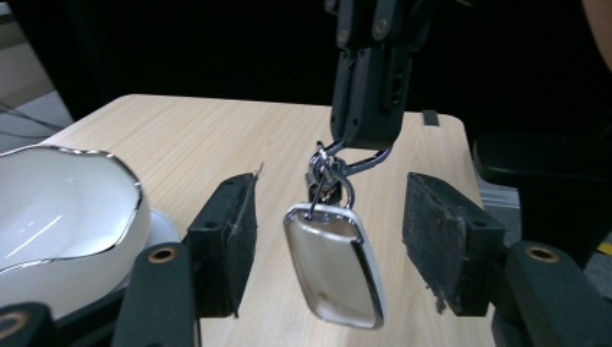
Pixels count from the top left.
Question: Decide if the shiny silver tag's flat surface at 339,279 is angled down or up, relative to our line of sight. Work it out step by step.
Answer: Normal (right, down, forward): x=-0.25, y=0.37, z=-0.89
Result: down

